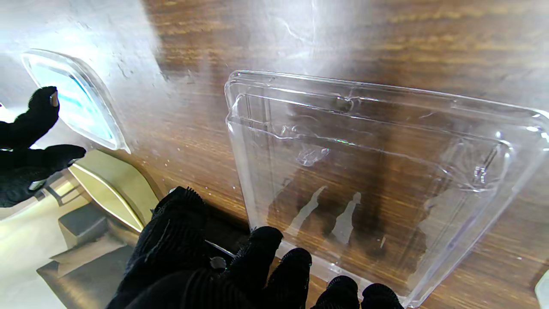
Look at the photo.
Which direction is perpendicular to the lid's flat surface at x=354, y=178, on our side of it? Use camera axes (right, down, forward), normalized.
x=-0.51, y=0.56, z=-0.65
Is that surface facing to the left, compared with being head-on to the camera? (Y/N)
Y
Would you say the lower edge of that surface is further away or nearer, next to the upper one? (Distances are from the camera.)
further away
